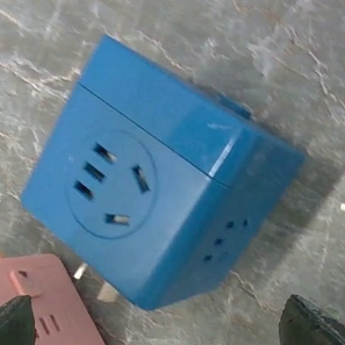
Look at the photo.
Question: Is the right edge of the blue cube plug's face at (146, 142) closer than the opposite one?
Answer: yep

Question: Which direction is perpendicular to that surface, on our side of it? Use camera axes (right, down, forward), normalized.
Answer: [-0.47, -0.07, -0.88]

